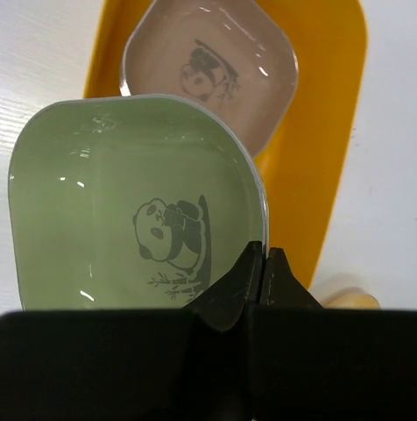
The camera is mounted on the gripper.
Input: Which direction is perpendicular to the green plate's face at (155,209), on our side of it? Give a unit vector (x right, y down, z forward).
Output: x=-0.37, y=0.15, z=-0.92
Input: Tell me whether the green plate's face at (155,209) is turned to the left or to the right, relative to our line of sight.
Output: To the left
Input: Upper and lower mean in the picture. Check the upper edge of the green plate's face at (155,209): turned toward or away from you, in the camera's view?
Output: Toward me
